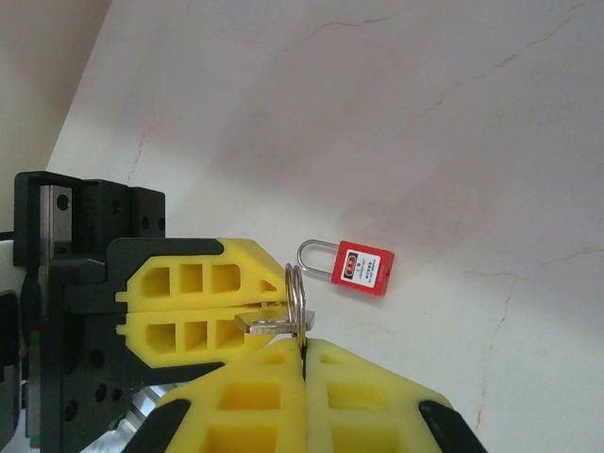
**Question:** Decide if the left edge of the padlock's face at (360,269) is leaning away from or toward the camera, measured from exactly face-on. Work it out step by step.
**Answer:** Normal (right, down, forward): x=-0.41, y=-0.17, z=-0.90
Result: away

